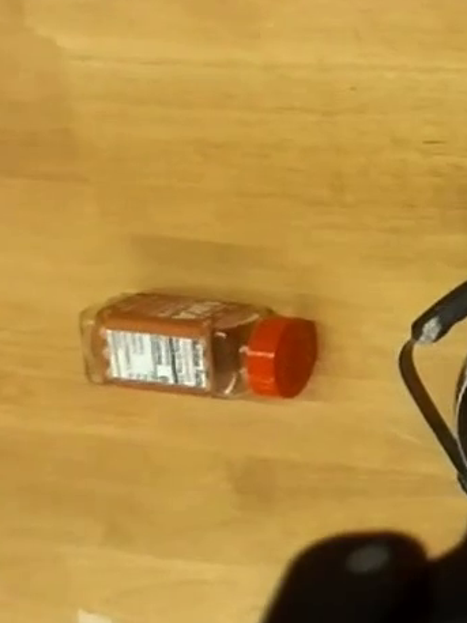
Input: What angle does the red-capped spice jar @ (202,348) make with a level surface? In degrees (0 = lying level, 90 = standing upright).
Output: 6 degrees
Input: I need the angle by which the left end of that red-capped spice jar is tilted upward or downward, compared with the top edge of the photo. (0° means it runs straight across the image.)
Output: Upward by 6 degrees
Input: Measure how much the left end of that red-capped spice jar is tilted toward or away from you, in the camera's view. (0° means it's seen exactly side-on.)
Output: Away from me by 26 degrees
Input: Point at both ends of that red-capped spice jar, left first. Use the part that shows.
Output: (77,335) and (315,360)
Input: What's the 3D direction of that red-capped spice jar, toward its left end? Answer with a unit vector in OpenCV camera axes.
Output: (-0.90, -0.11, 0.42)
